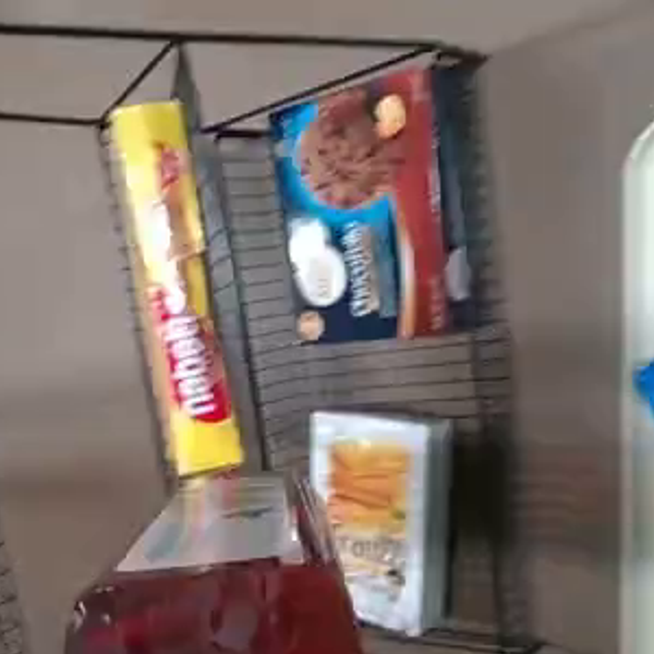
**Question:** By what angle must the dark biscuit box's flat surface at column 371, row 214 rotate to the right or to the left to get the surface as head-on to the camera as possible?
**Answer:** turn it 32 deg right

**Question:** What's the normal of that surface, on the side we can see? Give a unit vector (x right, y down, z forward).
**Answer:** (-0.56, 0.12, -0.82)

